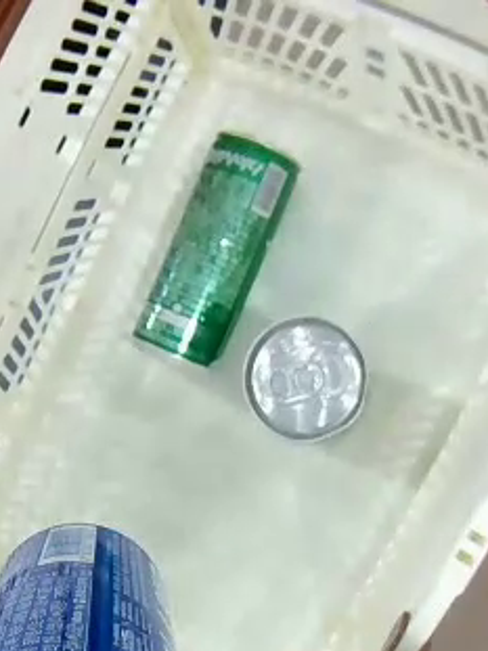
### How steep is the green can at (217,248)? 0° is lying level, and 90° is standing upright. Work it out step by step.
Ends: lower (175,354); upper (258,143)
Axis, upper to lower (right, down, forward): (-0.38, 0.92, -0.06)
Up: (-0.16, -0.11, -0.98)
Result: 1 deg

